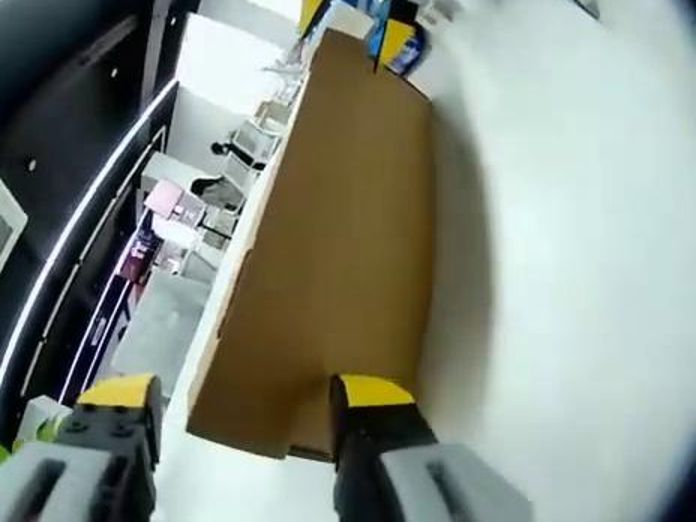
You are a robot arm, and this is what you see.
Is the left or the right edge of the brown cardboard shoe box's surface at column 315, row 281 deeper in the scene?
right
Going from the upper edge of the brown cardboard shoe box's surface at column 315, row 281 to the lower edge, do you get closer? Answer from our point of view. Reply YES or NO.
YES
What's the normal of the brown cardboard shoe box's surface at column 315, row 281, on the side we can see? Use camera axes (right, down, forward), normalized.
x=0.60, y=-0.26, z=-0.76
